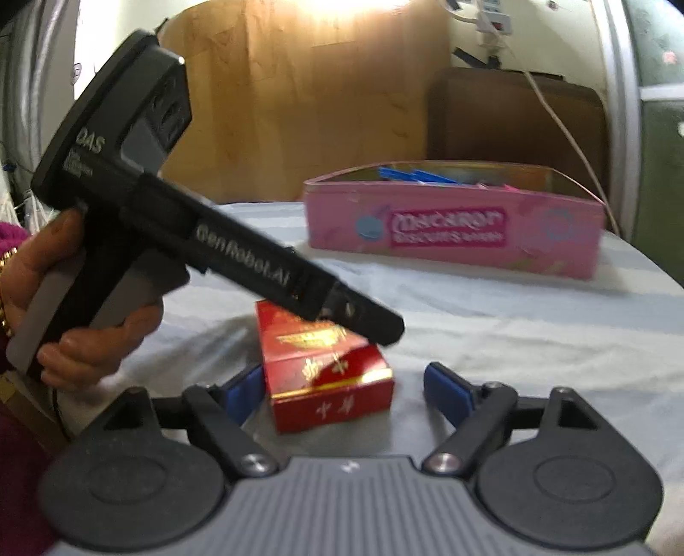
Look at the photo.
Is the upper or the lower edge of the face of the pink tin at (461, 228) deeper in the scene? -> Lower
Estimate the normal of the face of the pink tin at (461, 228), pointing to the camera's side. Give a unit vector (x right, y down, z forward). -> (-0.45, 0.42, -0.79)
